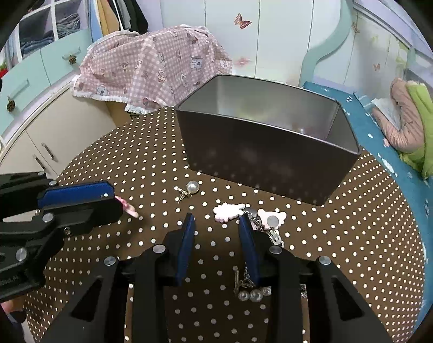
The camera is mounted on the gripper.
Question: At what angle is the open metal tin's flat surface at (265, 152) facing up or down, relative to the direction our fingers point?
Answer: Down by 38 degrees

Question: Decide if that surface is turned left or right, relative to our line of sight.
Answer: Left

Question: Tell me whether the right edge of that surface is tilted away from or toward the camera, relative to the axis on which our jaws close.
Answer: Toward the camera

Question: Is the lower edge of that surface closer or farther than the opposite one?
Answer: Farther

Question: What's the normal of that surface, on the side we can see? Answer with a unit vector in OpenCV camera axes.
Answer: (-0.37, 0.72, -0.59)

